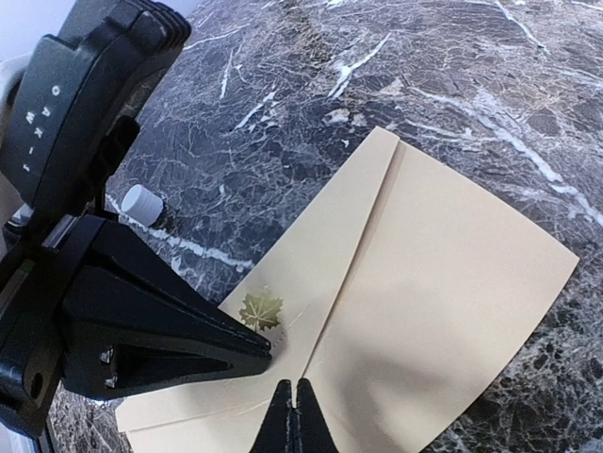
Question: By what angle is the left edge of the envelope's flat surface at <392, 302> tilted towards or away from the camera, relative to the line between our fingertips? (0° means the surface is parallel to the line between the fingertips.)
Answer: 28 degrees away.

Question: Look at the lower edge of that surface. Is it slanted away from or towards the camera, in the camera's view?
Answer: Towards.

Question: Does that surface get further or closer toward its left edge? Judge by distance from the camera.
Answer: Further.

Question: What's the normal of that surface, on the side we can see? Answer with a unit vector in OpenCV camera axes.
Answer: [-0.45, -0.42, -0.79]

